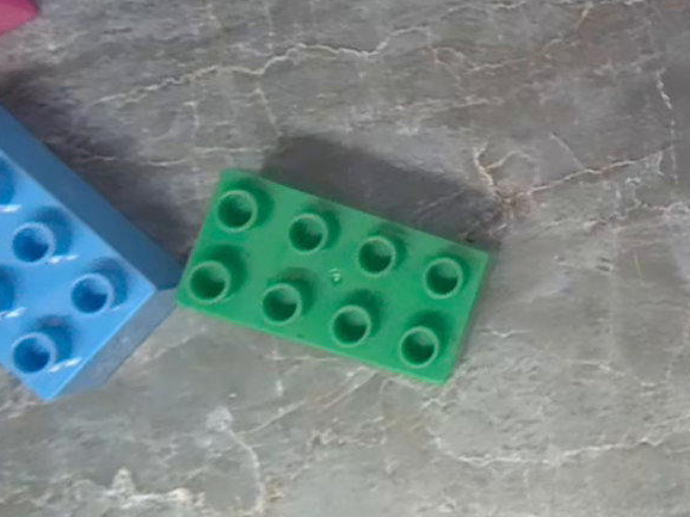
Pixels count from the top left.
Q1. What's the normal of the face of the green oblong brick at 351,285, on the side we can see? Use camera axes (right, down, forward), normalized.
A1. x=-0.32, y=0.05, z=-0.95

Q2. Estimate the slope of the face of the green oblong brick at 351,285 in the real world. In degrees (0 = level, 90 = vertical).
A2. 2°

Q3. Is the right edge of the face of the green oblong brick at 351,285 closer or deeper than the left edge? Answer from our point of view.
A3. closer

